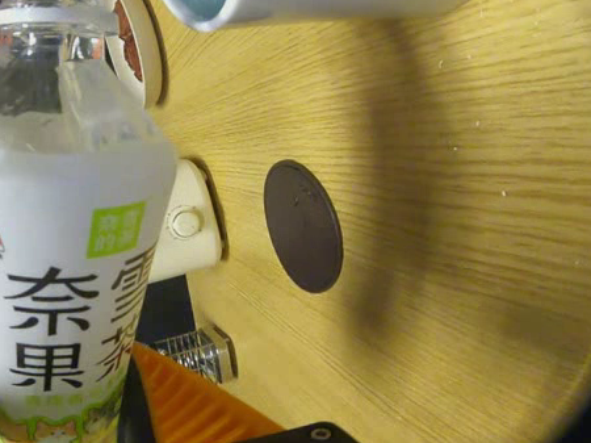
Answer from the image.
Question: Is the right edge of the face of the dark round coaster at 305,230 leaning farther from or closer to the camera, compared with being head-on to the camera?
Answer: closer

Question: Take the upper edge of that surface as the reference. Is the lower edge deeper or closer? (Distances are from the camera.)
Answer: deeper

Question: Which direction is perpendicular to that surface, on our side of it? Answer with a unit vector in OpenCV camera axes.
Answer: x=-0.85, y=0.24, z=-0.48

